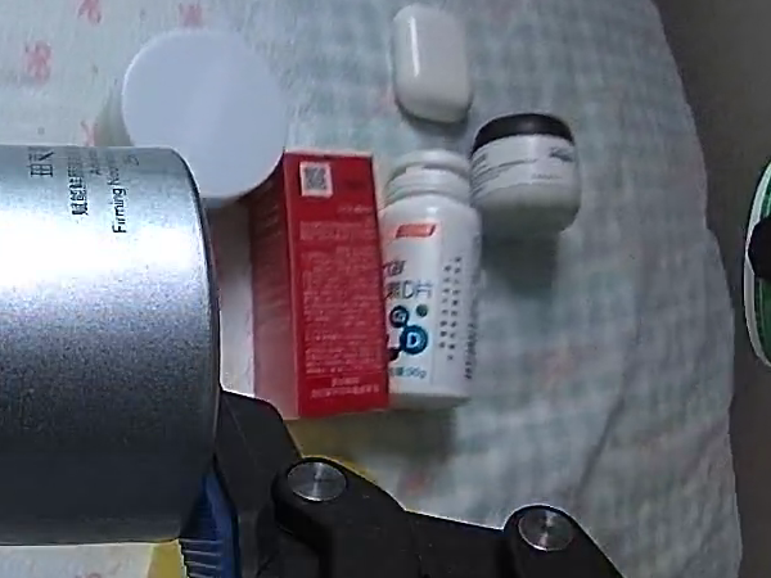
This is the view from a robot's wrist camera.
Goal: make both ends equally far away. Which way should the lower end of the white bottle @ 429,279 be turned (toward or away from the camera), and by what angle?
turn it 17 degrees away from the camera
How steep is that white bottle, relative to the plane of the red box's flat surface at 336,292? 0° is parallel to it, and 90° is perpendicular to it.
6 degrees
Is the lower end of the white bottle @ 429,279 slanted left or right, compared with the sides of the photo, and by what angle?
2 degrees right
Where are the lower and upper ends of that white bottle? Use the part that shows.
429,408 and 422,150
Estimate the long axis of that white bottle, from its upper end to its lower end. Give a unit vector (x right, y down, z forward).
(0.03, 0.96, -0.27)
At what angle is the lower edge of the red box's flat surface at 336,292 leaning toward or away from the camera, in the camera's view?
9 degrees toward
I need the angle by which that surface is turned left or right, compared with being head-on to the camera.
28 degrees right
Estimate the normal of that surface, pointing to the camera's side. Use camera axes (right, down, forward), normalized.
(0.52, -0.14, -0.84)
